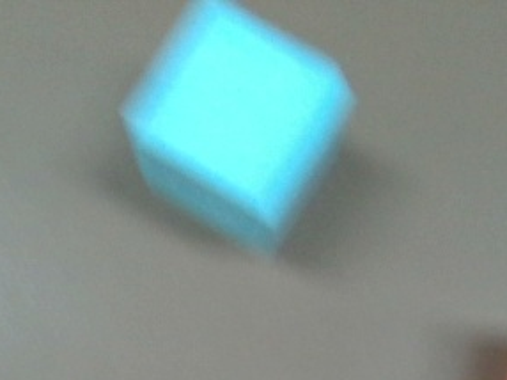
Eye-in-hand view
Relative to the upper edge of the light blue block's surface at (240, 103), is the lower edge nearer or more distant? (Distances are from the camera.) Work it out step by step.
Normal (right, down, forward): x=0.01, y=-0.36, z=-0.93
Result: Nearer.
